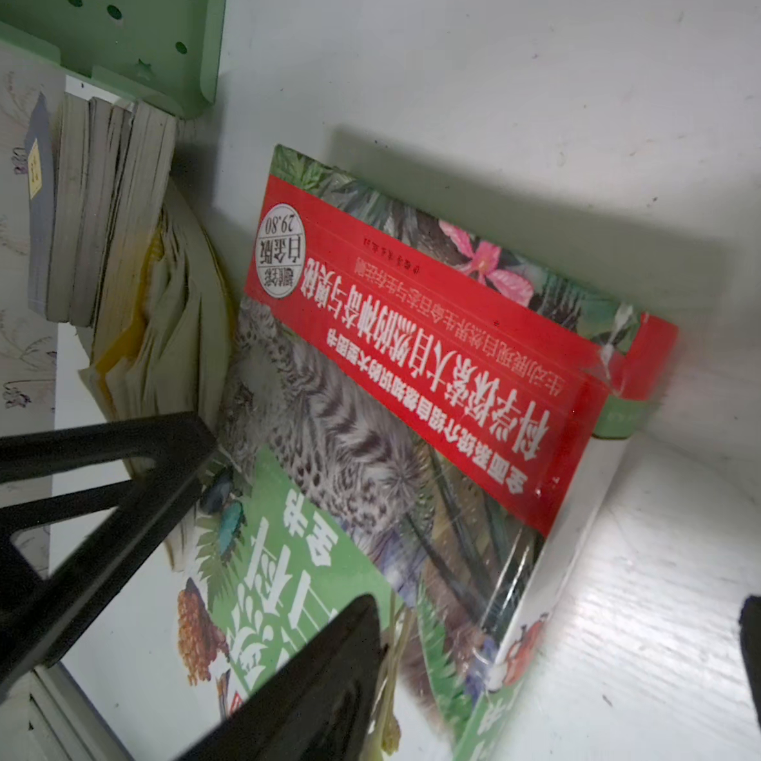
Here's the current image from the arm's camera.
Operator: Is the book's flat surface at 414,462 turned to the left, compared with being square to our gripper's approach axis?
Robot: yes
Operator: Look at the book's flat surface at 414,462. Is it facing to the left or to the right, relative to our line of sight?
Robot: left
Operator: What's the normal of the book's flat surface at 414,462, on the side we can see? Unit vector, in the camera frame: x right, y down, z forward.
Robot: x=-0.78, y=0.01, z=-0.62
